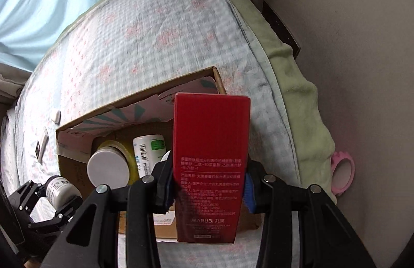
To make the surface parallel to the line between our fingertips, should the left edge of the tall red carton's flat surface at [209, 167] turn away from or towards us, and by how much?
turn it away from us by 1°
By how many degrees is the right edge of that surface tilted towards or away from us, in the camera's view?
away by 2°
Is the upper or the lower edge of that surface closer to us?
upper
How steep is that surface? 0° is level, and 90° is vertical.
15°
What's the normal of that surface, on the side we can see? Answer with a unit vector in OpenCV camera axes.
(0.01, 0.14, -0.99)
